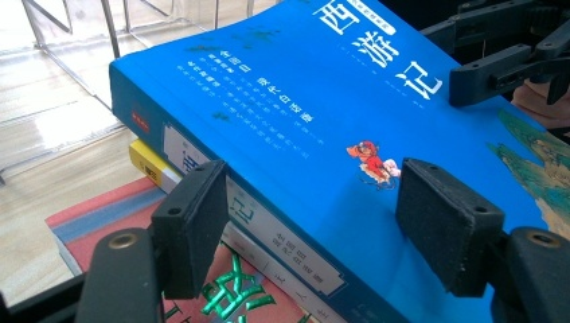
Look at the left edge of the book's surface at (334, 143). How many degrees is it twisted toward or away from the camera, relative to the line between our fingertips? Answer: 16° toward.
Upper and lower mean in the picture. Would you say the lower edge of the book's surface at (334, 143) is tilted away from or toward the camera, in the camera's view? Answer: Toward.
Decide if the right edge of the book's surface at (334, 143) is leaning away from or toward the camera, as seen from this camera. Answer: Away.
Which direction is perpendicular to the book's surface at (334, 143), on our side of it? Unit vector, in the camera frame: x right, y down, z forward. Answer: (0.28, -0.58, -0.77)
